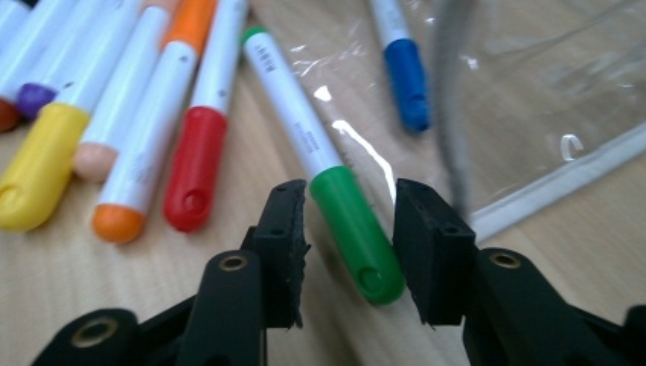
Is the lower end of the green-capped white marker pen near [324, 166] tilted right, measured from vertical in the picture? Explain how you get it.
Ends: lower [393, 300]; upper [251, 28]
Result: Yes.
